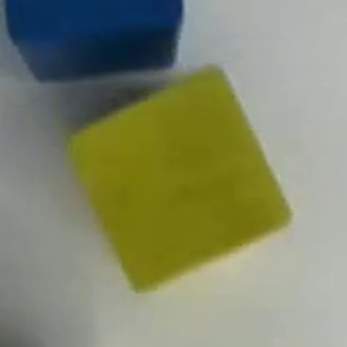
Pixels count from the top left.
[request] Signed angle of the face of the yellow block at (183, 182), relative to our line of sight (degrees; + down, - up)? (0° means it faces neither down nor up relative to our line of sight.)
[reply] -4
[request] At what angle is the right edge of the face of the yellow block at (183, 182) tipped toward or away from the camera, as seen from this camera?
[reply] away by 3°
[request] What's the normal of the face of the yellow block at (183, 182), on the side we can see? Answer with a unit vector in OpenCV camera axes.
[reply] (0.05, -0.08, -1.00)
